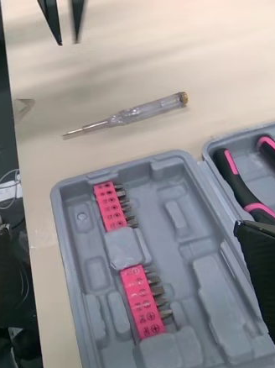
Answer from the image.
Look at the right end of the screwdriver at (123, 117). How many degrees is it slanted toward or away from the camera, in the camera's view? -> away from the camera by 10°
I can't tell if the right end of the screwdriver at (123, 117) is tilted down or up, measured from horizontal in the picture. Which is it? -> up
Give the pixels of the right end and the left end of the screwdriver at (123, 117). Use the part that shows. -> (188, 97) and (62, 136)
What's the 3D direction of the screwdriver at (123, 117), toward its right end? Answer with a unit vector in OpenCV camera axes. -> x=0.94, y=-0.29, z=0.14
